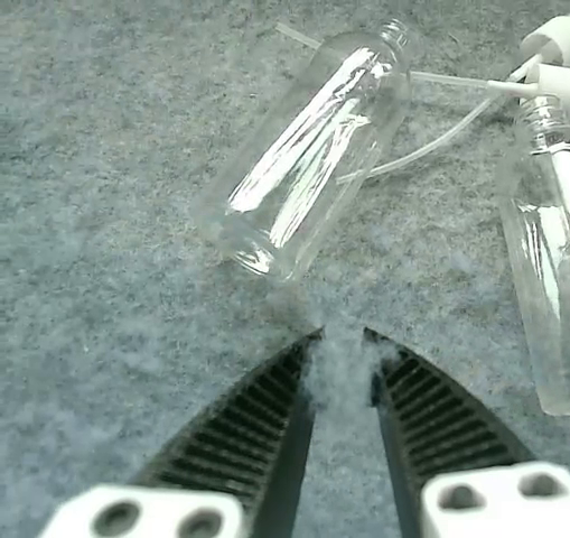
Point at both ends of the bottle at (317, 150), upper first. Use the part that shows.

(392, 16) and (249, 270)

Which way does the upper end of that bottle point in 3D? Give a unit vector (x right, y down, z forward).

x=0.45, y=-0.85, z=0.25

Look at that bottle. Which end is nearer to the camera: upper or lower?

lower

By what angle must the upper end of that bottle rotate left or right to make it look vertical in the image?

turn it left by 29 deg

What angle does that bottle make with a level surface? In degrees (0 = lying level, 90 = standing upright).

5 deg

